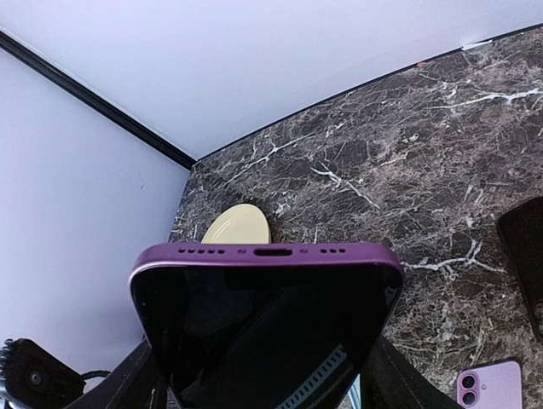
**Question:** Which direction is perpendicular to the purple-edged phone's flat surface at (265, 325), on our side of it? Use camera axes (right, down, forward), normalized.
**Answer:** (0.05, 0.37, -0.93)

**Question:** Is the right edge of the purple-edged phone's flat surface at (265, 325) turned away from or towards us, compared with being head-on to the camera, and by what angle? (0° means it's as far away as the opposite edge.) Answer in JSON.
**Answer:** {"direction": "away", "degrees": 3}

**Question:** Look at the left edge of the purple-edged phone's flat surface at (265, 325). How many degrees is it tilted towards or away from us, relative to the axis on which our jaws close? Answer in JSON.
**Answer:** {"direction": "towards", "degrees": 2}

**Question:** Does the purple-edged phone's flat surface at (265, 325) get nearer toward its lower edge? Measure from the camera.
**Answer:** No.

